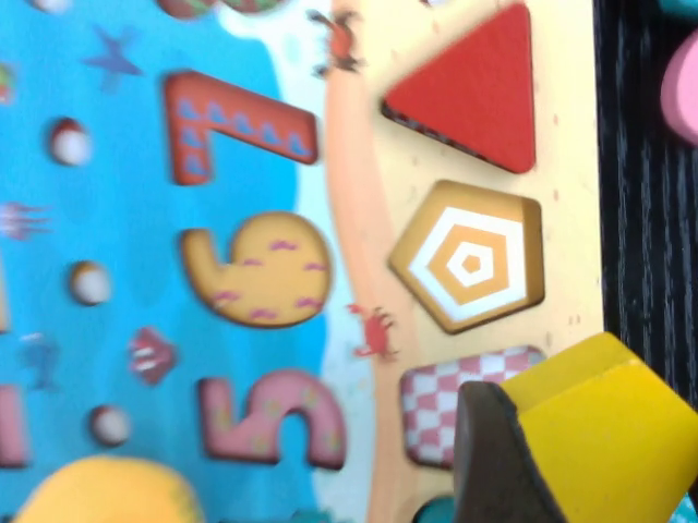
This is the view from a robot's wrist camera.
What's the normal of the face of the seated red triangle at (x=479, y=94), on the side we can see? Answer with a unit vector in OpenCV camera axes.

(-0.13, 0.13, -0.98)

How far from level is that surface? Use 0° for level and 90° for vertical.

3°

